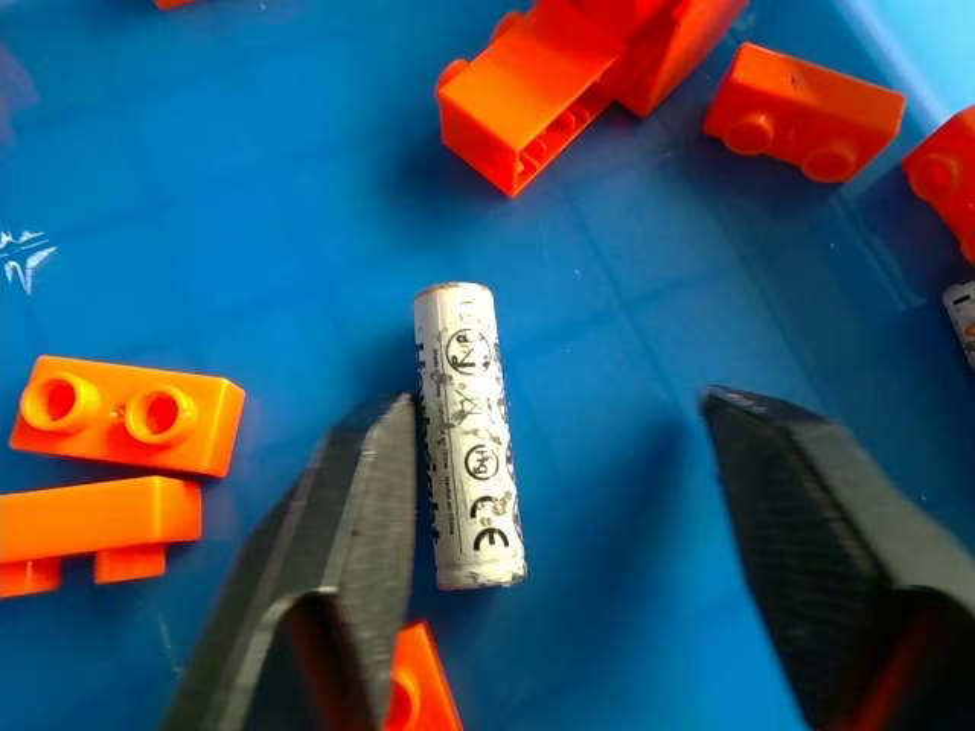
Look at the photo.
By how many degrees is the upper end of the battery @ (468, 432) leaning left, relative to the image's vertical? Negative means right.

6

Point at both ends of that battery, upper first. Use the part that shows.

(452, 283) and (484, 588)

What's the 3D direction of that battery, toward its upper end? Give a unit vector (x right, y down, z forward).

[-0.11, -0.97, 0.20]

